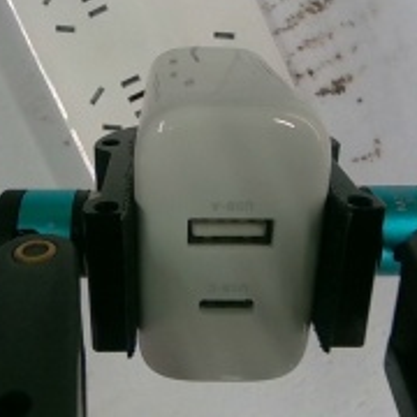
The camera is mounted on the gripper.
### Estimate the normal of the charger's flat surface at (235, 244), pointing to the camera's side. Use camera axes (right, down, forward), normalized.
(0.08, 0.42, -0.91)

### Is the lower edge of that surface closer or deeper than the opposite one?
deeper

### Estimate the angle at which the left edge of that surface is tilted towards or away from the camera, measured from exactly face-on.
8° towards

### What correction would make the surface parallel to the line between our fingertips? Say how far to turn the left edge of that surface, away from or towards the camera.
turn it 1° towards the camera

